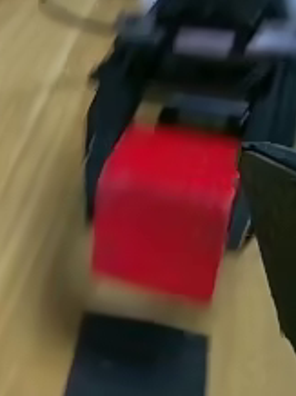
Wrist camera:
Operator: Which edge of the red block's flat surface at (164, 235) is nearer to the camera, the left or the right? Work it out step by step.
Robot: Normal (right, down, forward): x=-0.20, y=0.41, z=-0.89
Result: right
